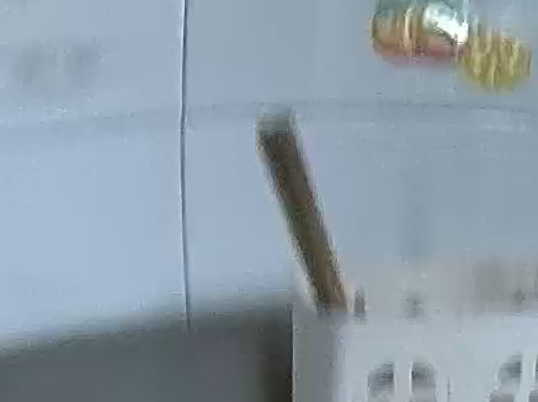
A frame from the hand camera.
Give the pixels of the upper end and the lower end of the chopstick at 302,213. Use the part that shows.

267,114 and 337,313

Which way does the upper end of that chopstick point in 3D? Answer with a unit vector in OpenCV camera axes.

[-0.30, -0.77, -0.56]

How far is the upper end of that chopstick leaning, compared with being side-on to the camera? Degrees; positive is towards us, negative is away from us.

37

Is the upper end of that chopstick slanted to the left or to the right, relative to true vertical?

to the left

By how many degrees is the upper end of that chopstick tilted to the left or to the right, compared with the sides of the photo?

to the left by 19°

